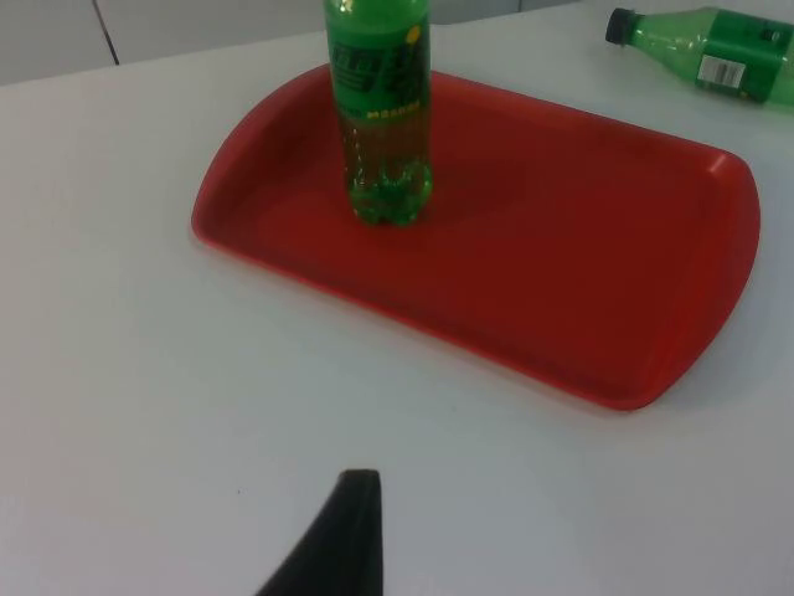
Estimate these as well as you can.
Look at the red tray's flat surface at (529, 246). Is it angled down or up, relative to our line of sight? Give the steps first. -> Normal (right, down, forward): x=-0.04, y=-0.65, z=-0.76
Result: up
